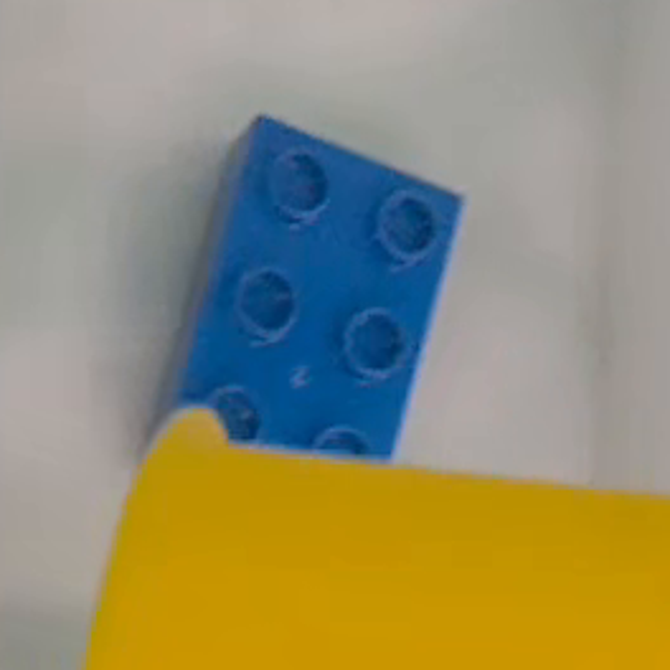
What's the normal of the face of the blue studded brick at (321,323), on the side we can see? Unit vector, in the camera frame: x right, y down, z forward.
[0.27, -0.16, -0.95]
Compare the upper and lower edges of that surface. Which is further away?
upper
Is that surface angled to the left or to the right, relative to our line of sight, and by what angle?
right by 15°
